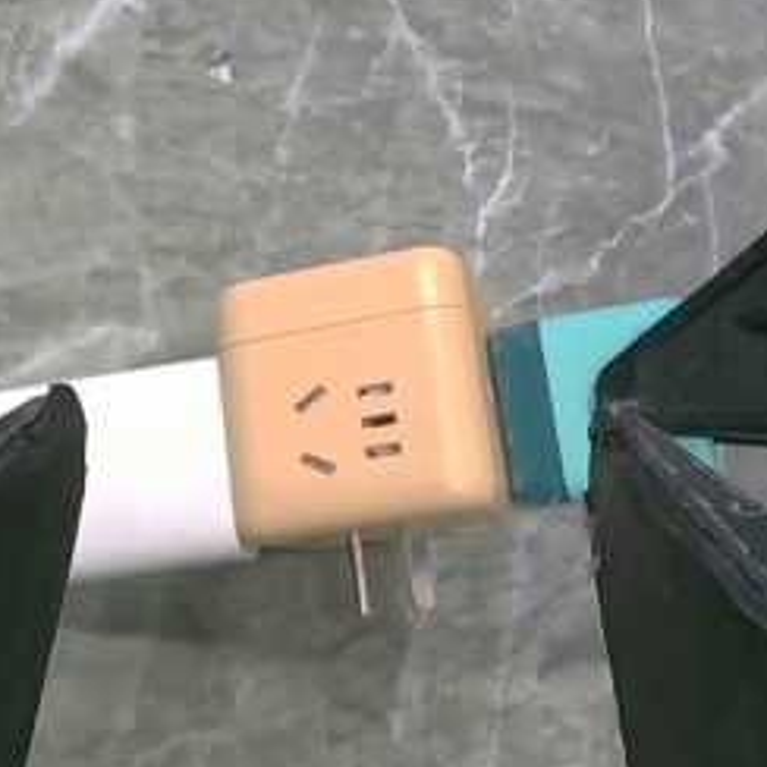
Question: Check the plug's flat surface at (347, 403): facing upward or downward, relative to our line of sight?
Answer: Upward.

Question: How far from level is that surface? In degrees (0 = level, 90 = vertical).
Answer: 45 degrees.

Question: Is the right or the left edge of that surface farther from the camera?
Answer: The left edge.

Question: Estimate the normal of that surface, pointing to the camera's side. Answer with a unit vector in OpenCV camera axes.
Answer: (-0.21, -0.15, -0.97)

